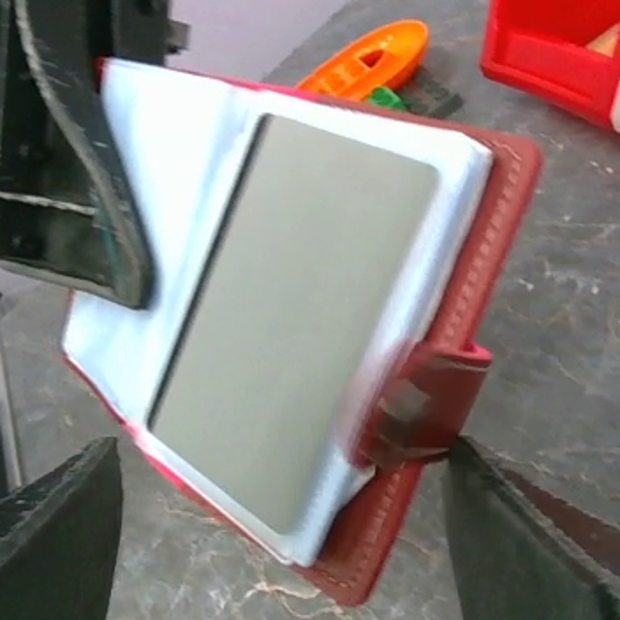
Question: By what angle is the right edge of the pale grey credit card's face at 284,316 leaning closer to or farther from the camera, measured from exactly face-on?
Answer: 38 degrees closer

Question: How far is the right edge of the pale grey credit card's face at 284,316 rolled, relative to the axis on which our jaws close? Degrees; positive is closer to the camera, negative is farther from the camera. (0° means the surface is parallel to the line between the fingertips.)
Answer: 37

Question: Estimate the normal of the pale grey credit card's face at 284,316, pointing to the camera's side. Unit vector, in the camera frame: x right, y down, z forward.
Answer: (-0.58, -0.13, -0.80)

